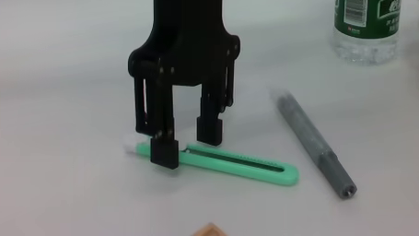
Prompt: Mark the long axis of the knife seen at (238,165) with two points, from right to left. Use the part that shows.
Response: (298,178) and (179,151)

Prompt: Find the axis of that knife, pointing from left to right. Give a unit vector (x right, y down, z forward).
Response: x=0.93, y=0.19, z=-0.31

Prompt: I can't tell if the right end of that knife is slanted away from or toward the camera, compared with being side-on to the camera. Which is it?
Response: toward

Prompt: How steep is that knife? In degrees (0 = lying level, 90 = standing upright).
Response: 2°

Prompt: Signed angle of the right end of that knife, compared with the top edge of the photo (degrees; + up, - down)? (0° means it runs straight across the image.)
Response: -13

